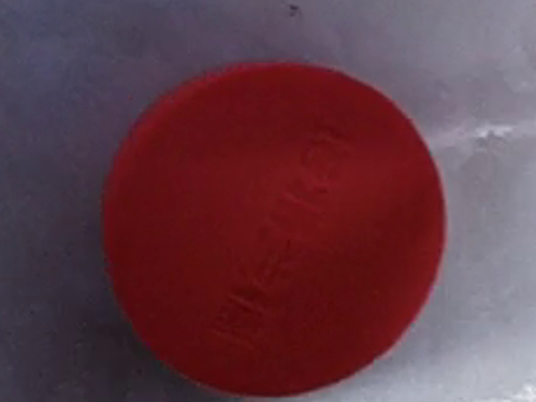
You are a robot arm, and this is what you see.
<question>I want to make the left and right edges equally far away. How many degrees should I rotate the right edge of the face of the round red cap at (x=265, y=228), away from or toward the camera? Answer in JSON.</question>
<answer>{"turn": "toward", "degrees": 15}</answer>
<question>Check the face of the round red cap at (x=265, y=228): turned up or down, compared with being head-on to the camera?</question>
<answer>down</answer>
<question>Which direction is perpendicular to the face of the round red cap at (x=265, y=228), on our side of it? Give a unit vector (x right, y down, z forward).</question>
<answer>x=0.25, y=0.12, z=-0.96</answer>
